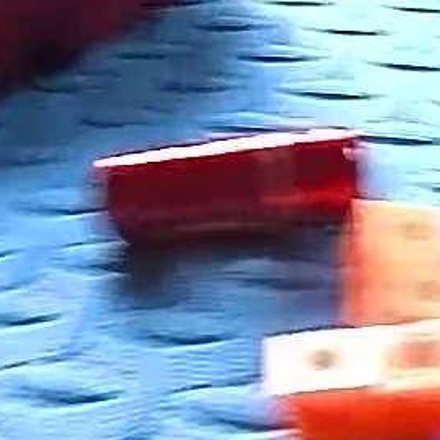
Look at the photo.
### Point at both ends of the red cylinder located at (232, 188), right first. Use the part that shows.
(366, 176) and (98, 204)

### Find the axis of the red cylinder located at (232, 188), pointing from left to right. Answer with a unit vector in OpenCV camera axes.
[0.98, -0.09, -0.19]

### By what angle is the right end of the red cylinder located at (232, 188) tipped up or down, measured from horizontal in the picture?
6 deg up

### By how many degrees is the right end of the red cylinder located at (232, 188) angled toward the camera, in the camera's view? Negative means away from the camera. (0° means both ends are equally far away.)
11

